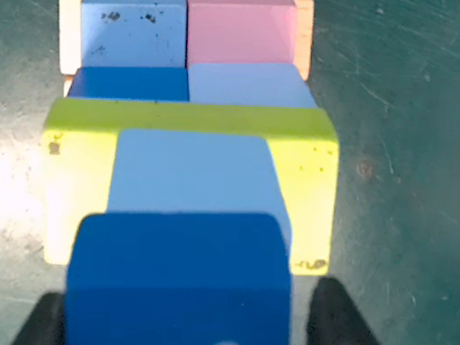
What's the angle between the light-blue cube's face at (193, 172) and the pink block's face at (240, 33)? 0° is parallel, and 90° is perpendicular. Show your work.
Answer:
Normal (right, down, forward): (0.08, -0.90, -0.42)
Other normal: (0.06, 0.42, -0.91)
Result: 90 deg
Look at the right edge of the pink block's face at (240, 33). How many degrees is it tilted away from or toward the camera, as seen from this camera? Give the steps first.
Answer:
Normal (right, down, forward): (0.06, 0.42, -0.91)
Result: 5 deg away
